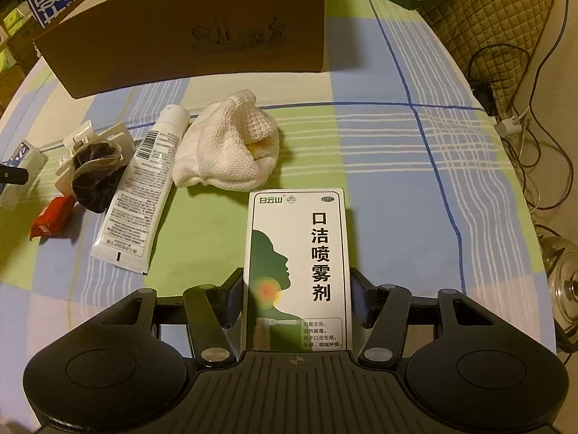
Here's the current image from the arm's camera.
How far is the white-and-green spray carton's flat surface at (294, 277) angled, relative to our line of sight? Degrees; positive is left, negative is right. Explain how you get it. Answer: Normal (right, down, forward): [-0.06, -0.44, -0.89]
Result: 2
